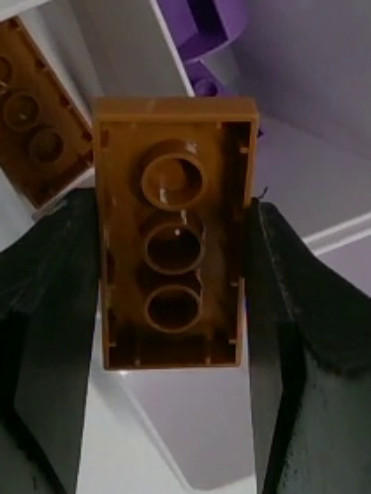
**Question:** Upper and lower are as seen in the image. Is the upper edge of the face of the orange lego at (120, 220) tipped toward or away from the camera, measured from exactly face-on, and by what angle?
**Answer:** 30° toward the camera

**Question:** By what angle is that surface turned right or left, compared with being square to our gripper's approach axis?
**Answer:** 7° right

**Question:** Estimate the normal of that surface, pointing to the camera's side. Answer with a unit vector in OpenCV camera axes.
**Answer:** (0.09, 0.54, -0.84)

